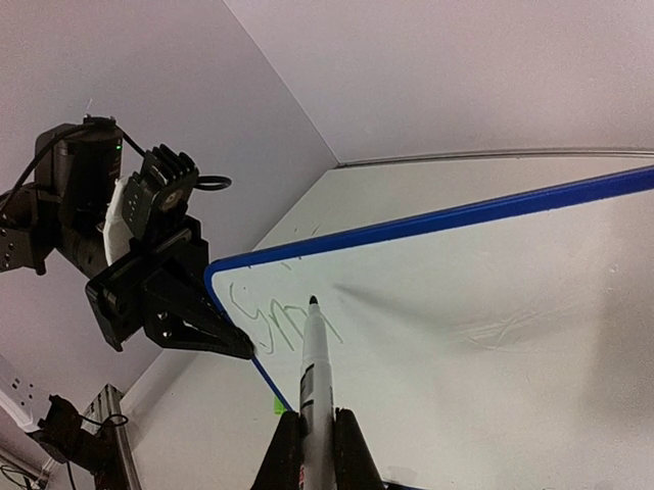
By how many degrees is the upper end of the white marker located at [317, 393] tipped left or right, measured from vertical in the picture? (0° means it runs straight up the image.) 2 degrees left
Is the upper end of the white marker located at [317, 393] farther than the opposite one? yes
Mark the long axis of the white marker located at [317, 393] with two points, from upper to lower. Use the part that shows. [314, 296] and [320, 489]
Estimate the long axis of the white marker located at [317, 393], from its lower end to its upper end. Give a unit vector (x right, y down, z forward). [-0.05, -0.44, 0.90]
